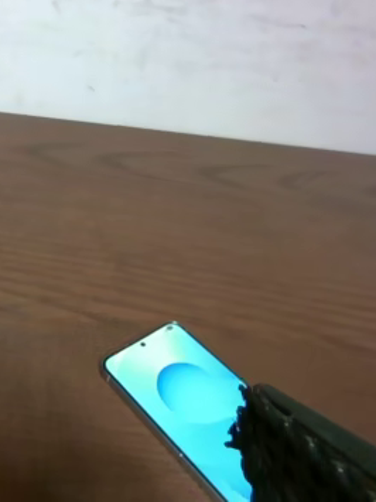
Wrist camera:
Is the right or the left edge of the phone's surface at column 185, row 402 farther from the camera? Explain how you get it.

Normal (right, down, forward): x=0.26, y=-0.77, z=-0.58
Result: The right edge

